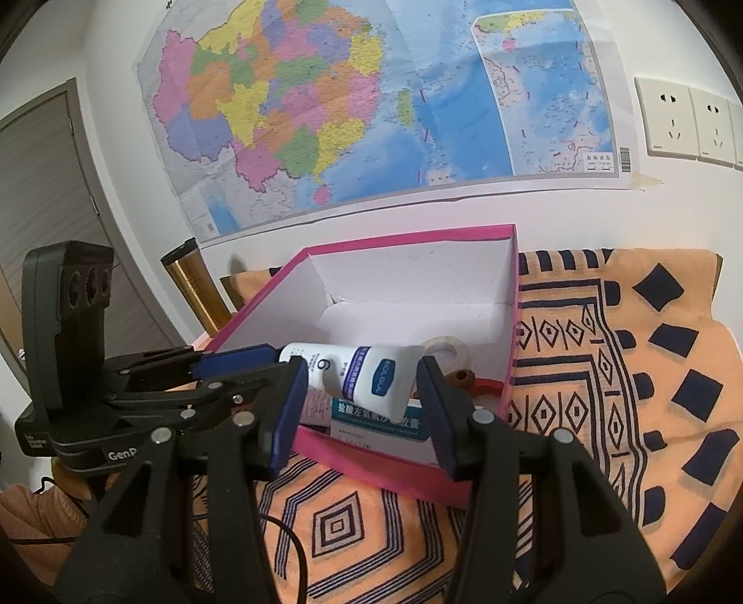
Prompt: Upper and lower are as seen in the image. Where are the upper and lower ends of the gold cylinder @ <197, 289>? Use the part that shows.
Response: <175, 247> and <221, 330>

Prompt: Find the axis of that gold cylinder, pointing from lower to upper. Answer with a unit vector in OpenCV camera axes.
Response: (-0.24, -0.80, -0.55)

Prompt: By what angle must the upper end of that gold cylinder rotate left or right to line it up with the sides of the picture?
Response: Turn it right by 29°.

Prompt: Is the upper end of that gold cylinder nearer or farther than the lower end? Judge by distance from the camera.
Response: Nearer.

